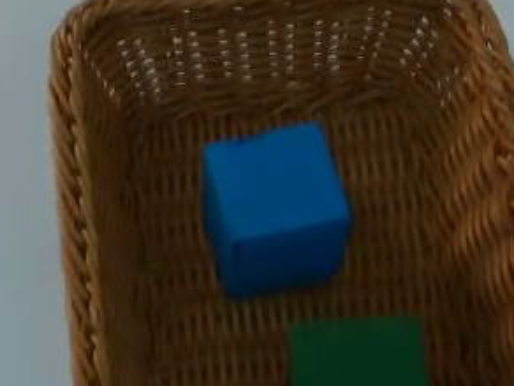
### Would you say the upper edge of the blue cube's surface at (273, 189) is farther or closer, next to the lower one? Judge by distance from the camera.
Farther.

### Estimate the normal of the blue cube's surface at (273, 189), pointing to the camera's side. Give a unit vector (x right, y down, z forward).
(0.07, -0.55, -0.83)

